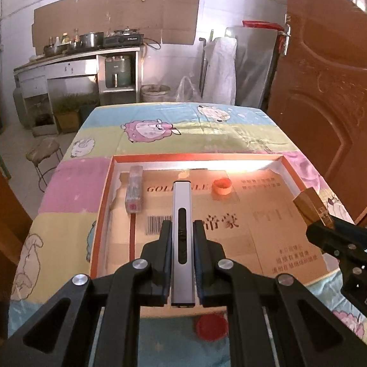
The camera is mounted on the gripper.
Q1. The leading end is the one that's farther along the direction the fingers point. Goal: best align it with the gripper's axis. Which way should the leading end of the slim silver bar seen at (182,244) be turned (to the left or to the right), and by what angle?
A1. 0 deg.

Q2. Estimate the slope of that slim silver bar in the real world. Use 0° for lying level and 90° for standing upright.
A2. 1 deg.

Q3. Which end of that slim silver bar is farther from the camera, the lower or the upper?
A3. Upper.

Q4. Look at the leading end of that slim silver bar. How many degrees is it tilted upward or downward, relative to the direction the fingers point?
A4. Up by 25 deg.

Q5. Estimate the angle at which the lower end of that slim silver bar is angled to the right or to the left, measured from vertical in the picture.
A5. 0 deg.

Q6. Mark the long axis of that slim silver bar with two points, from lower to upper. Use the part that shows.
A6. (182,306) and (182,181)

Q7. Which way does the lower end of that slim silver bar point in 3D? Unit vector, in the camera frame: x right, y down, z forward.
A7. [0.00, 0.68, -0.73]

